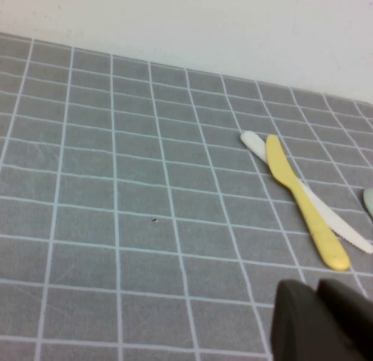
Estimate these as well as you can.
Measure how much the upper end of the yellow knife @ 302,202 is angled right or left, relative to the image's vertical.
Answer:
31° left
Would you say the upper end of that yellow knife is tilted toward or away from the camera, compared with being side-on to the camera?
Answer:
away
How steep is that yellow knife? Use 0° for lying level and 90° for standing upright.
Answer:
1°
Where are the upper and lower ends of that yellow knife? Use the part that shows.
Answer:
264,138 and 343,270
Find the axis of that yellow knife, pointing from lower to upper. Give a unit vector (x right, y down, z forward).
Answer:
[-0.22, -0.64, 0.74]
